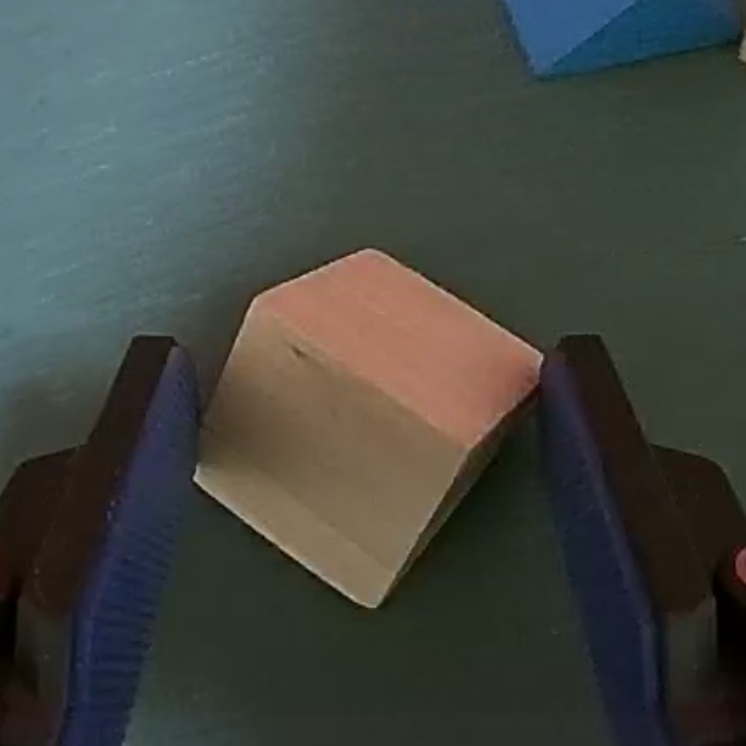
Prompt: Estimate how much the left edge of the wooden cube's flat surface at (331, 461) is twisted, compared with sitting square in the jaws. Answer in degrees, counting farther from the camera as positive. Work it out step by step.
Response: Normal (right, down, forward): x=-0.45, y=0.34, z=-0.83
Line between the fingertips: x=1.00, y=0.00, z=0.01
Result: 27

